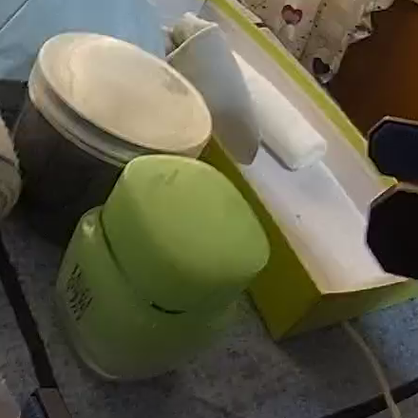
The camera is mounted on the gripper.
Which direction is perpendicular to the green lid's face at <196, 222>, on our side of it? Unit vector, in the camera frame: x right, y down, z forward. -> x=0.50, y=-0.66, z=-0.56
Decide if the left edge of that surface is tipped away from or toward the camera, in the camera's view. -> Toward.
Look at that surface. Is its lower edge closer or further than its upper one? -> Closer.
